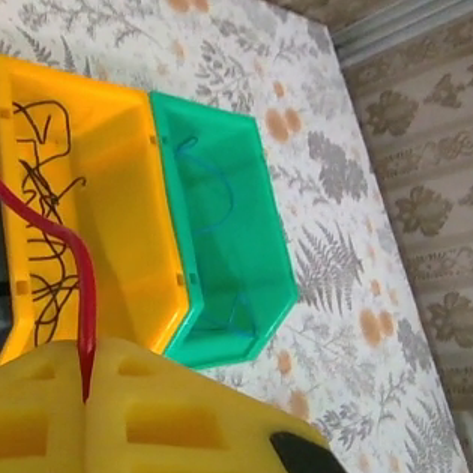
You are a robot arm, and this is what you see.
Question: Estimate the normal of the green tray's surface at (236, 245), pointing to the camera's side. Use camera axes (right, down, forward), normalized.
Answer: [-0.50, -0.01, -0.86]

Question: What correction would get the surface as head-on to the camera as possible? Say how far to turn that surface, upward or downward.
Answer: 0 deg.

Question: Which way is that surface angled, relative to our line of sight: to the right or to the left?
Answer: Left.

